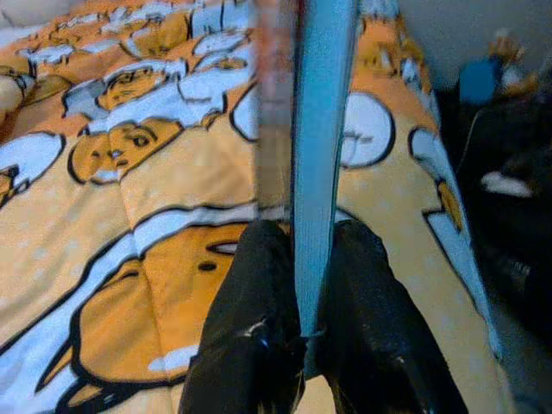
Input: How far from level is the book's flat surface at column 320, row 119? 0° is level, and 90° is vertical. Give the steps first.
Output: Normal (right, down, forward): x=0.07, y=0.21, z=-0.98
Up: x=-0.16, y=-0.73, z=-0.66
Result: 61°.
